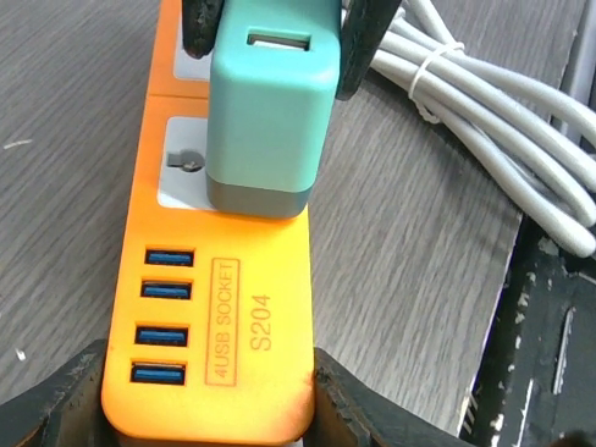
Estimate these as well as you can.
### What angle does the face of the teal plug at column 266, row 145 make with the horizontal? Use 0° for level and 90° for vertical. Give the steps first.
Normal (right, down, forward): [-0.01, 0.77, -0.64]
Up: [0.33, -0.54, -0.77]
Result: 86°

